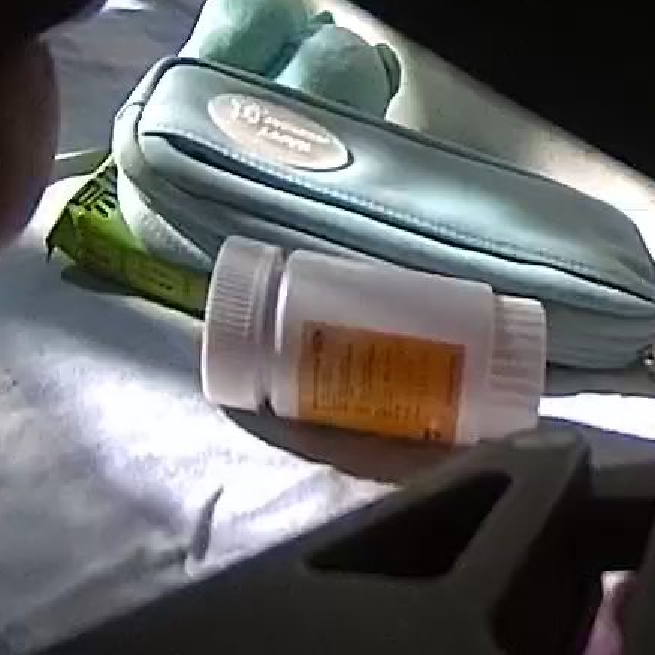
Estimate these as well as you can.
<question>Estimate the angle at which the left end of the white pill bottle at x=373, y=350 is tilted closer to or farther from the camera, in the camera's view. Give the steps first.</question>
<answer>Ends: left x=205, y=312; right x=544, y=381
Axis, right to left (right, down, forward): (-0.98, -0.17, -0.01)
Result: closer to the camera by 3 degrees</answer>
